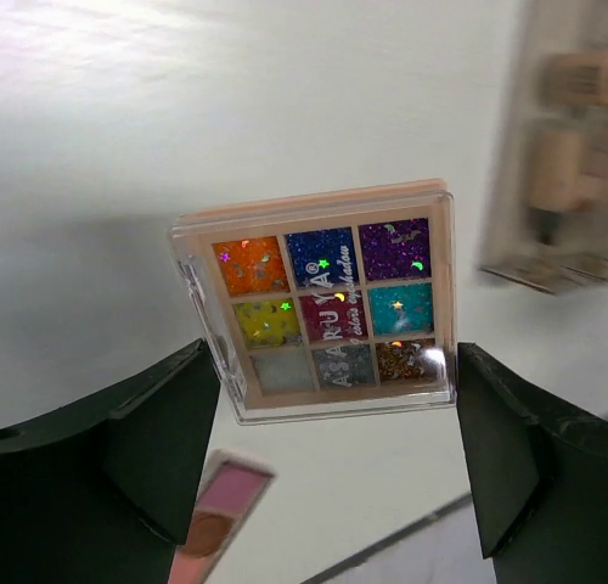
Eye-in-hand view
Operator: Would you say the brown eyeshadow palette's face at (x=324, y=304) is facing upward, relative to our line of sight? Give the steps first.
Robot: Normal (right, down, forward): x=-0.11, y=0.53, z=-0.84
Result: No.
